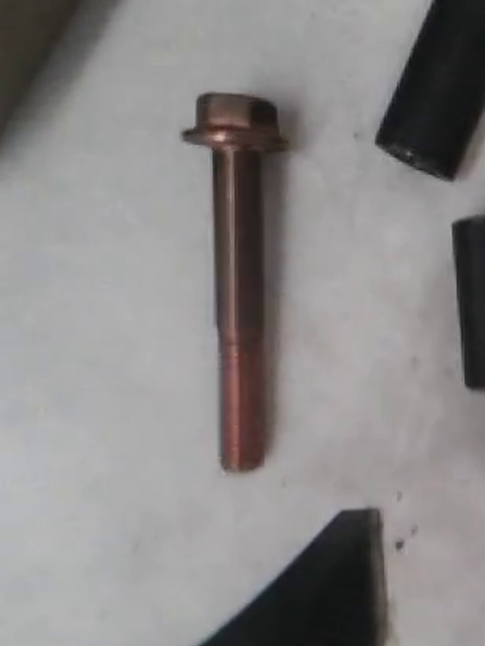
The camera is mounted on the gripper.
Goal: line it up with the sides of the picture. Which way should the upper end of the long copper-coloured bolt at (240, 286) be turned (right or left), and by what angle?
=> turn it 1° right
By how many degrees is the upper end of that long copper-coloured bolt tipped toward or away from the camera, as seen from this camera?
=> 4° toward
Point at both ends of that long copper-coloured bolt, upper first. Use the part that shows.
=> (235, 94) and (244, 470)
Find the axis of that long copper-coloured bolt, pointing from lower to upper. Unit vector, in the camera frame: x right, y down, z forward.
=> [-0.02, -0.99, -0.11]
